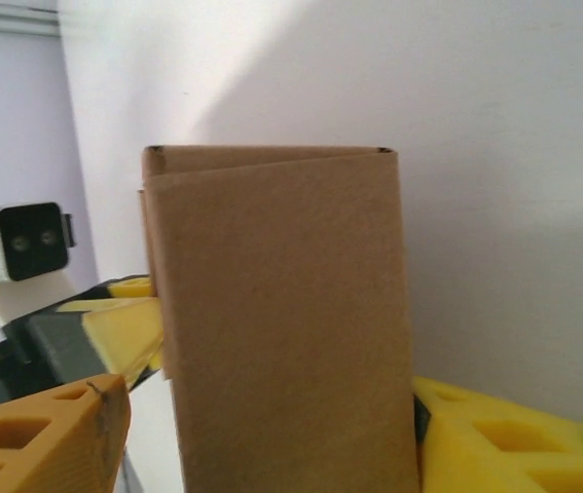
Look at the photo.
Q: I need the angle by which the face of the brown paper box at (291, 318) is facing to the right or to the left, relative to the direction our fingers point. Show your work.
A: Normal (right, down, forward): [0.30, 0.07, -0.95]
Fingers: [-0.08, -0.44, 0.89]
Result: 14° to the right
